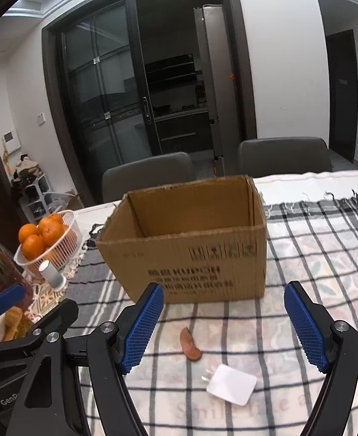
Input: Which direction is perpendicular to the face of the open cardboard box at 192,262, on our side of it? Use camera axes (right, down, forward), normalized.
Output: [-0.16, 0.58, -0.80]
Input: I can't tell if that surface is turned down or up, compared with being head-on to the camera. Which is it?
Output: down
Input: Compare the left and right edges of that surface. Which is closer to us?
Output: the right edge
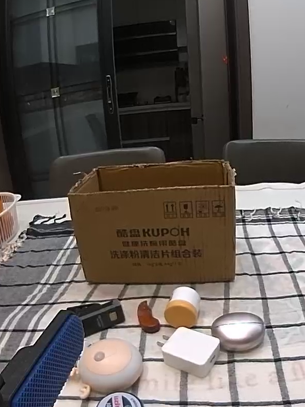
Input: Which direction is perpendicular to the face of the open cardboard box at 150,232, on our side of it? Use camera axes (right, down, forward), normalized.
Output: [-0.16, 0.38, -0.91]
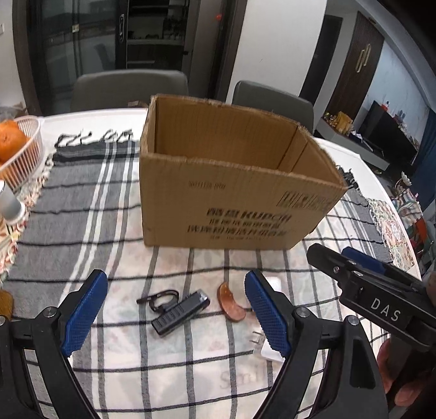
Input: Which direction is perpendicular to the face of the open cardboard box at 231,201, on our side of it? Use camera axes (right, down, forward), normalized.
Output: [0.11, 0.79, -0.60]
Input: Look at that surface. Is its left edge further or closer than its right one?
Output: closer
